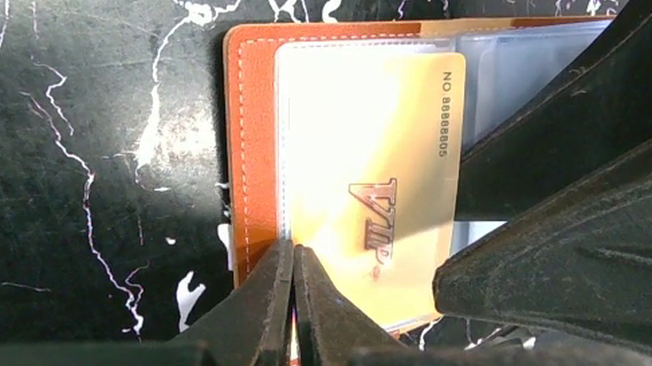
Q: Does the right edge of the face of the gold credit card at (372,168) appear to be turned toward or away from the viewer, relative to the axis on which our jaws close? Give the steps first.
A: Normal (right, down, forward): [0.38, 0.29, -0.88]
Line between the fingertips: [1.00, 0.01, 0.06]
Result: away
